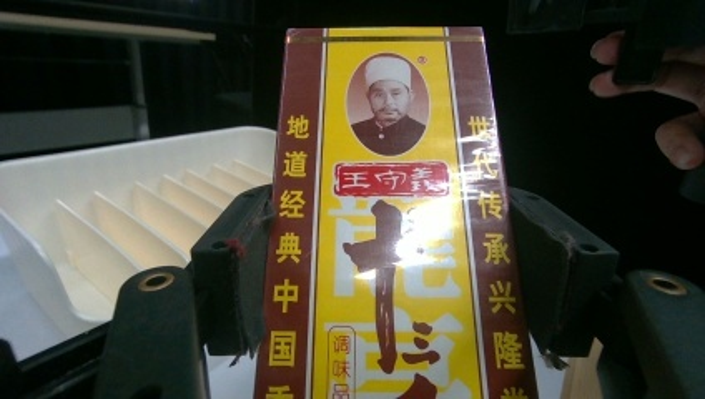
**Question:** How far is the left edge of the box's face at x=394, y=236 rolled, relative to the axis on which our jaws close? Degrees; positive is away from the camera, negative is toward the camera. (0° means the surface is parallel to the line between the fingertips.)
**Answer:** 2

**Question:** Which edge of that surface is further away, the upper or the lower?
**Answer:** Upper

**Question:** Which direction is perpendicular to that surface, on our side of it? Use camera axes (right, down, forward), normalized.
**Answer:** x=-0.03, y=-0.37, z=-0.93

